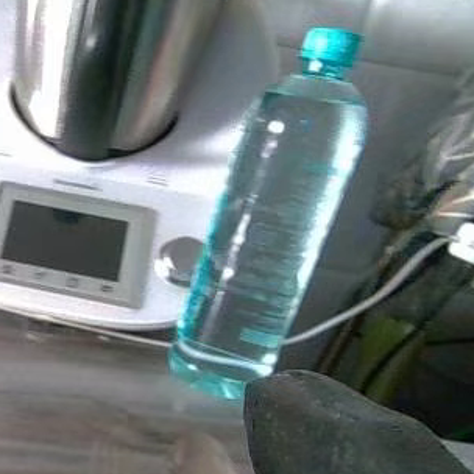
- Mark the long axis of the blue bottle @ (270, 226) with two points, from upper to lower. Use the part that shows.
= (338, 29) and (213, 394)
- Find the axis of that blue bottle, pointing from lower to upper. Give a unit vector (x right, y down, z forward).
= x=0.26, y=-0.94, z=-0.20
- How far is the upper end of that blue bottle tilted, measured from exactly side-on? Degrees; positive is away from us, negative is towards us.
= -11
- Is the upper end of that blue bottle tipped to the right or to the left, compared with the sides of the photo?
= right
